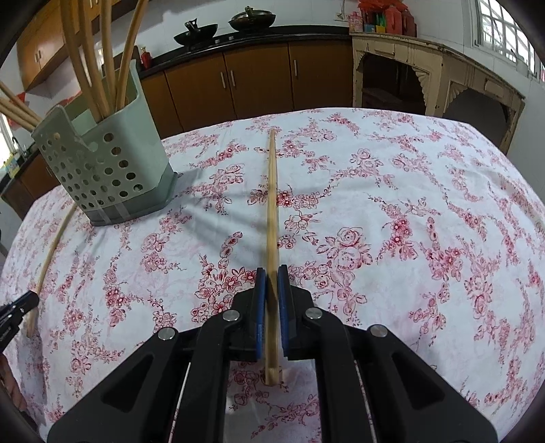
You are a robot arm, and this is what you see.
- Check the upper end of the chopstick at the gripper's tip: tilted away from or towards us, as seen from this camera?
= away
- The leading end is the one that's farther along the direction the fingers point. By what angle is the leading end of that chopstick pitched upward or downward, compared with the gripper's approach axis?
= 34° up
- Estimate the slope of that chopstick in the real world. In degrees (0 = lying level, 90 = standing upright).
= 1°
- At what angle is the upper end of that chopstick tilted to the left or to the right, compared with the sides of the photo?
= 0°
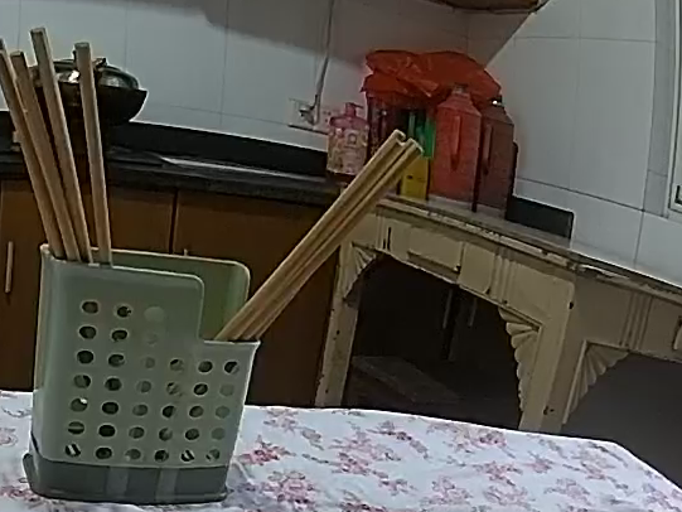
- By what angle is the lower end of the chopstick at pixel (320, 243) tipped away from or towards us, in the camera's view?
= 14° away
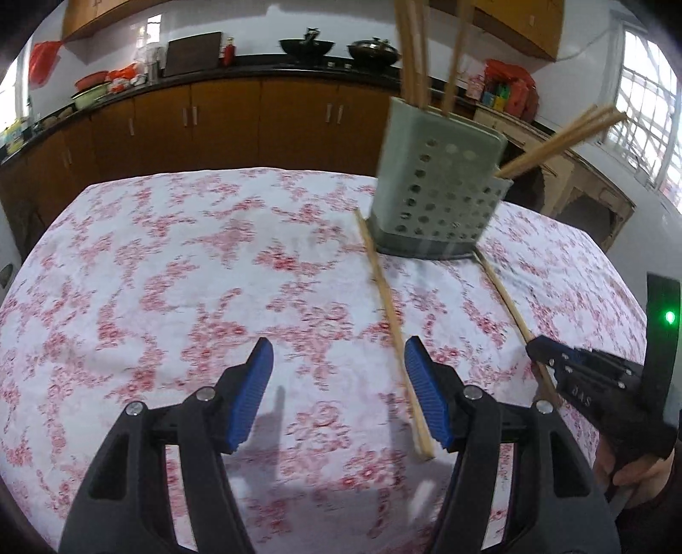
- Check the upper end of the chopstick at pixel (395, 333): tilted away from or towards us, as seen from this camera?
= away
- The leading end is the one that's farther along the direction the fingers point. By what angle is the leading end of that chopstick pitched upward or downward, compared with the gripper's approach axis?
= 33° up
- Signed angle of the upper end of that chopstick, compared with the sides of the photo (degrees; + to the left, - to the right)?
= 15
